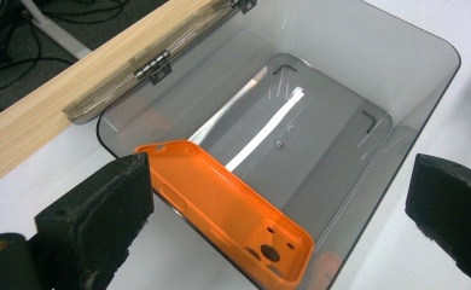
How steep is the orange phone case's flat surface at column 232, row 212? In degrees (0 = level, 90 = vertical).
45°.

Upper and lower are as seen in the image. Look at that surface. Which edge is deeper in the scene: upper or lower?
Upper.

